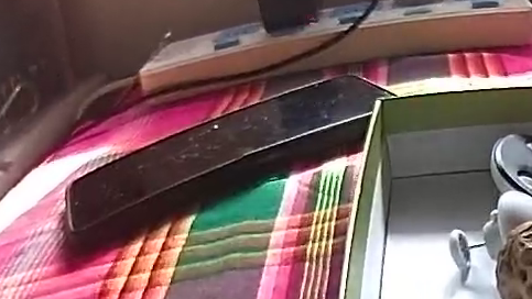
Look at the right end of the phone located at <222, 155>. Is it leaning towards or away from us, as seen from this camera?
Away.
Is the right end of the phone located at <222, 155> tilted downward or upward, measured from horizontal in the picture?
Up.
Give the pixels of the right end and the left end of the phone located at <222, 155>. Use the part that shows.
<392, 96> and <59, 230>
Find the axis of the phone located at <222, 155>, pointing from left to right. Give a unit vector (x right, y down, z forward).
[0.92, -0.33, 0.21]
